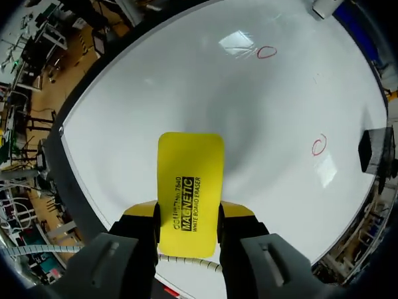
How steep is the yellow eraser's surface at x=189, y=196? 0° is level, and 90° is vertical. 6°
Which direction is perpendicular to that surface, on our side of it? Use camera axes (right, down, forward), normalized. [0.02, -0.01, -1.00]
